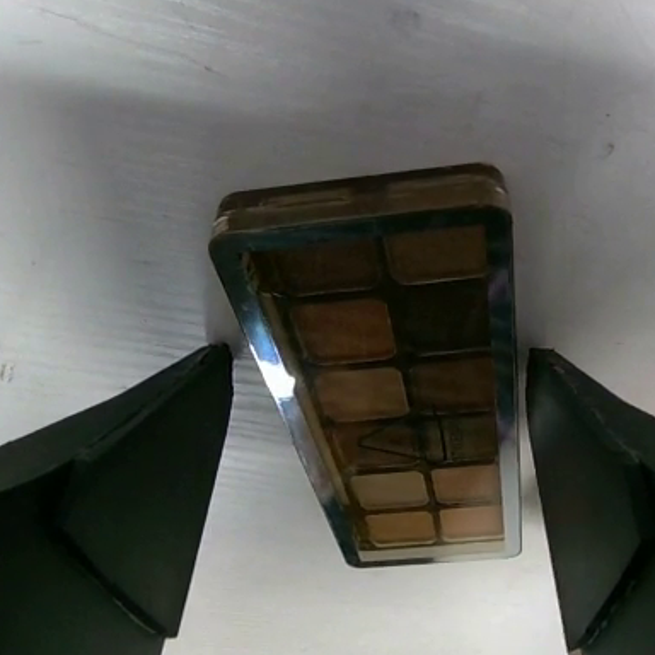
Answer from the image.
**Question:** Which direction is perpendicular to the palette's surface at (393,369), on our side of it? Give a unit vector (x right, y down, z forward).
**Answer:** (-0.09, 0.70, -0.71)

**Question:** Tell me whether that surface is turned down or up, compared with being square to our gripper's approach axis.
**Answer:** up

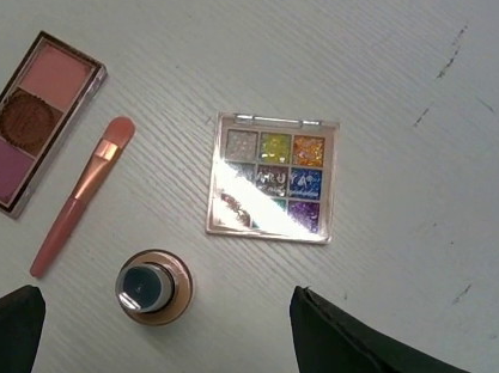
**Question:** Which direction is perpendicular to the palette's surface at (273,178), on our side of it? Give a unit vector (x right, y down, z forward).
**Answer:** (0.07, -0.20, -0.98)

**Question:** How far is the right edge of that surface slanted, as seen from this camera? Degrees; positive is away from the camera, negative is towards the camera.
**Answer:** 7

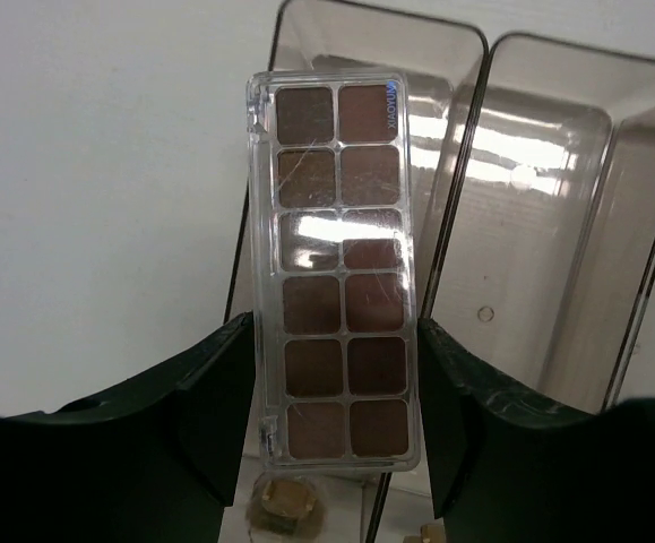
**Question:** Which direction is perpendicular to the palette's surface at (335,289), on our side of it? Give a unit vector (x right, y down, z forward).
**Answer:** (-0.07, 0.02, -1.00)

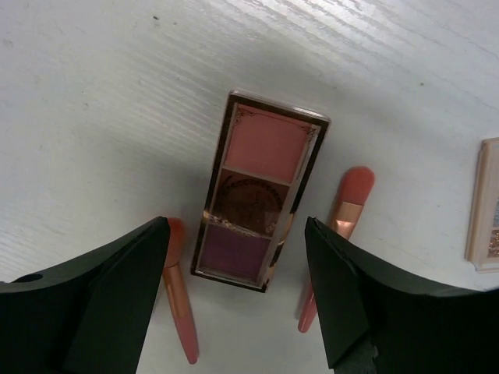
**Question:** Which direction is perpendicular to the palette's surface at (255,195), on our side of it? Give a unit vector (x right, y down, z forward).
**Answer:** (-0.06, 0.42, -0.91)

